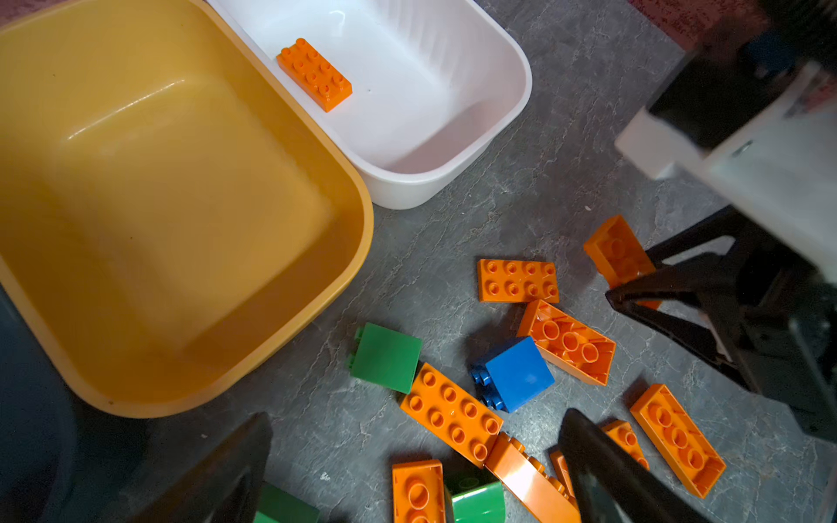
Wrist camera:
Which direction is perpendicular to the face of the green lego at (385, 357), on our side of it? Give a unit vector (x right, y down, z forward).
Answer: [0.13, -0.31, -0.94]
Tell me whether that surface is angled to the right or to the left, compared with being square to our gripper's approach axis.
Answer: to the right
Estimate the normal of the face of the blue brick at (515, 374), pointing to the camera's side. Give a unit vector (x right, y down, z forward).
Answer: [0.14, -0.32, -0.94]
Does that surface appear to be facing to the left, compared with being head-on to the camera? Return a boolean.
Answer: false
